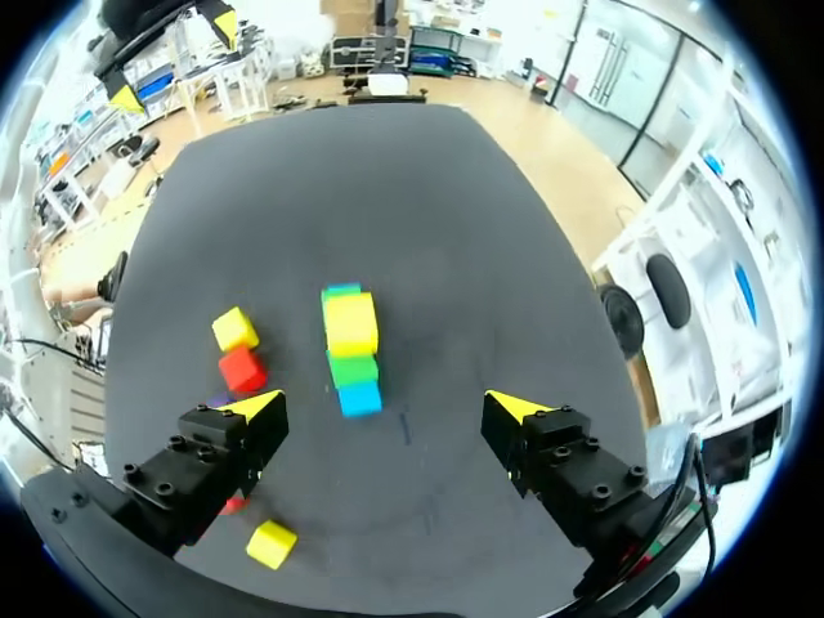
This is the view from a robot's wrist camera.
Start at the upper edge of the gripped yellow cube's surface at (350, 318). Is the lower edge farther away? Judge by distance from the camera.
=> no
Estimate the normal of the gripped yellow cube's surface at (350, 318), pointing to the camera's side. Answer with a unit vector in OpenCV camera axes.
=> x=0.12, y=-0.42, z=-0.90
